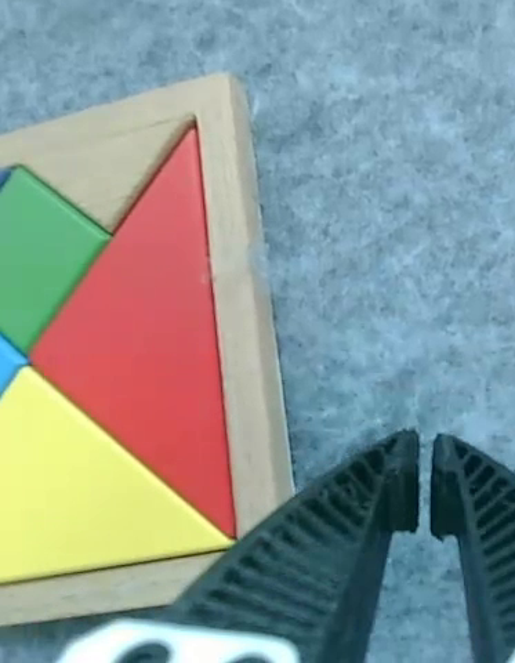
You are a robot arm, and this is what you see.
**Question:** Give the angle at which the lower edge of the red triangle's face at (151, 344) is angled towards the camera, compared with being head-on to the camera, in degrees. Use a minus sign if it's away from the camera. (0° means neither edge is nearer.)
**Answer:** 8

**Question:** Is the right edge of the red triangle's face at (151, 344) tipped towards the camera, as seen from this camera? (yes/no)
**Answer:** Yes

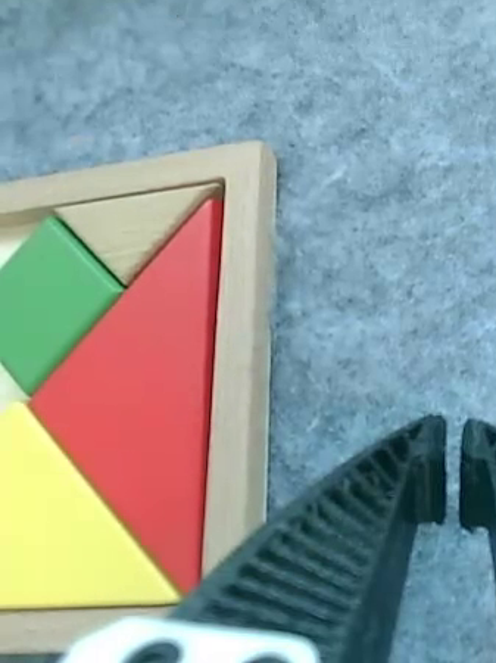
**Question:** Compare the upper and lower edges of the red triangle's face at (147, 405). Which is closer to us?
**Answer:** Lower

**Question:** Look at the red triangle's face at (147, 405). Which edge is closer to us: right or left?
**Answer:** Right

